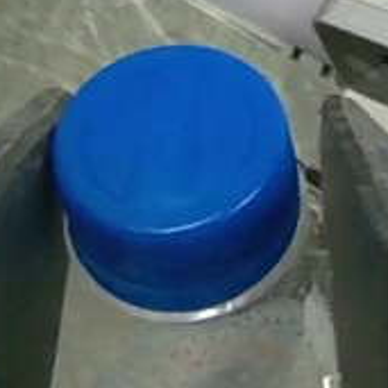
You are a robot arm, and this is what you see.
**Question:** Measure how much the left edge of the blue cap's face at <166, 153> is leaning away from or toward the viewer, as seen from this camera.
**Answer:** 8 degrees away.

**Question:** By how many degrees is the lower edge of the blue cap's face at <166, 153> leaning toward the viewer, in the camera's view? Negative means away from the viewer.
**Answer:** 32

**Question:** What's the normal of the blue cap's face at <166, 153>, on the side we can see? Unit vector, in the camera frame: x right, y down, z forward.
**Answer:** [-0.10, -0.49, -0.87]

